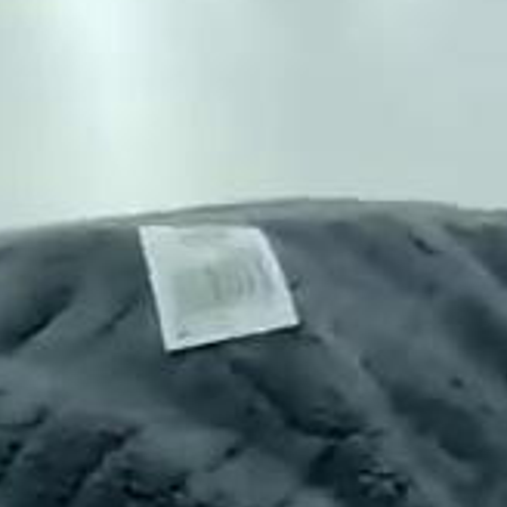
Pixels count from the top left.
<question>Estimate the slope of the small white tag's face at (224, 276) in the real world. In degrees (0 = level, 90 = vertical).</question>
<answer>3°</answer>
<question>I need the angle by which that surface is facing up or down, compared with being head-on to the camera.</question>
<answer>up by 48°</answer>
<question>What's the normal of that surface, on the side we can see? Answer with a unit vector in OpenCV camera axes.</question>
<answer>x=-0.01, y=-0.76, z=-0.65</answer>
